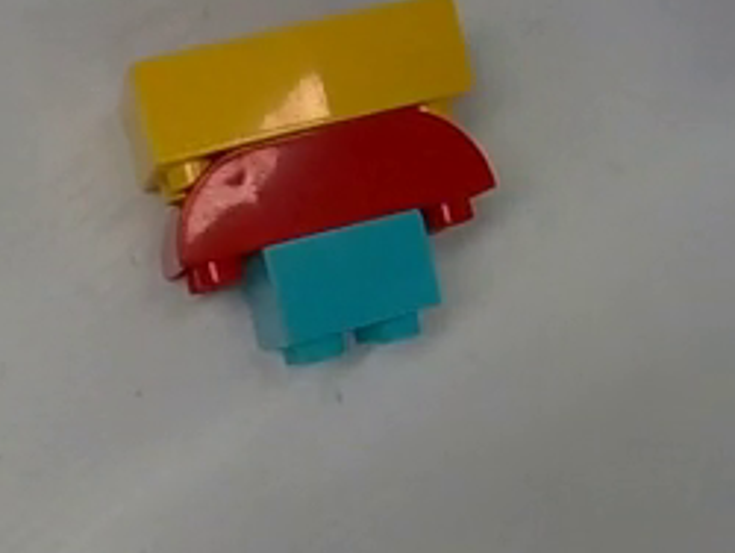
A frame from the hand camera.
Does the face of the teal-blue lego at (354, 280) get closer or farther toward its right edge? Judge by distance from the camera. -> Farther
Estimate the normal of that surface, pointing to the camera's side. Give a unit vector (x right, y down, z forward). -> [0.28, -0.04, -0.96]
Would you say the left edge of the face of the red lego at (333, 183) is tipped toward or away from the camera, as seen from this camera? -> Toward
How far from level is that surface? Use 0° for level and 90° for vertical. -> 0 degrees
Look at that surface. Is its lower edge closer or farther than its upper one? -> Closer
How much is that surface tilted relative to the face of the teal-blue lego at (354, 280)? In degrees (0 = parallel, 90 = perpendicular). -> 2 degrees
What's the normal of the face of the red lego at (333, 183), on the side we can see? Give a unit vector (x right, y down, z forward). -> [0.27, -0.08, -0.96]
